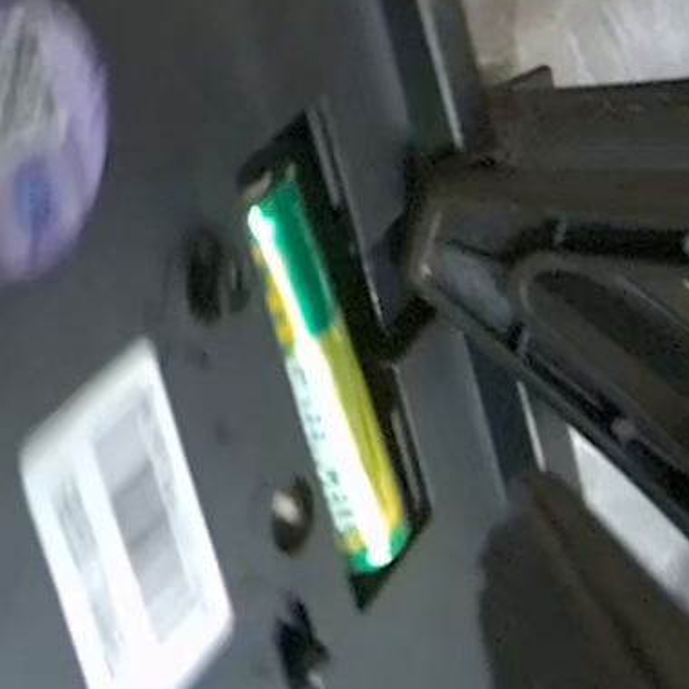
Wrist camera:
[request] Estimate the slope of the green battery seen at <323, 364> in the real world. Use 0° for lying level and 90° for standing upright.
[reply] 0 deg
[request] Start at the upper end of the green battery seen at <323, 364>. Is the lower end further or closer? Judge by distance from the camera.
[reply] further
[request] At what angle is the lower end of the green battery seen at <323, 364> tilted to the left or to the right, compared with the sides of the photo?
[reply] right by 17 deg
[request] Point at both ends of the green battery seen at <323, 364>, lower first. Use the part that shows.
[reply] <393, 584> and <262, 169>
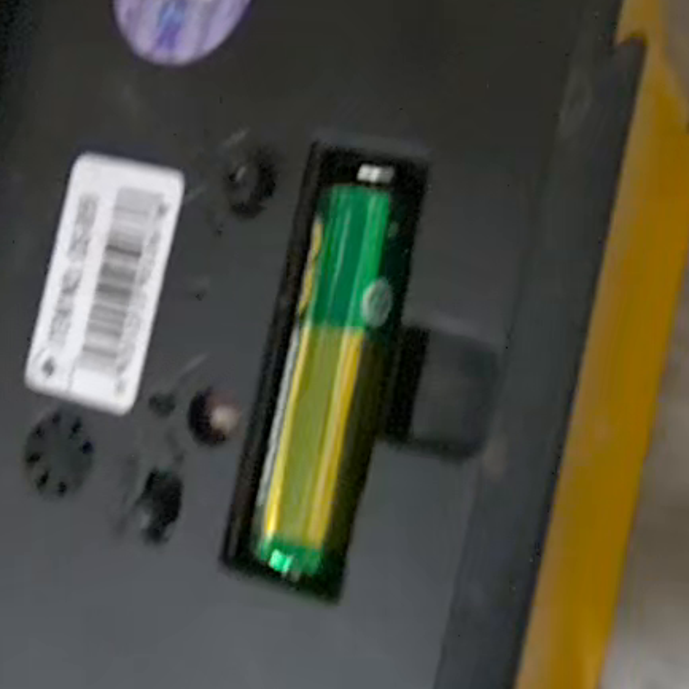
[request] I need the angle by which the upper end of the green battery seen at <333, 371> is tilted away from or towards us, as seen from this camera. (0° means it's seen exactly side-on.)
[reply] away by 2 deg
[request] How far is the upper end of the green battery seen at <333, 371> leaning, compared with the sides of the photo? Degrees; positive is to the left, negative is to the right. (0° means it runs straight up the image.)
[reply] -11
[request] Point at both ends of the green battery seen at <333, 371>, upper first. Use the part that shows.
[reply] <373, 161> and <293, 585>
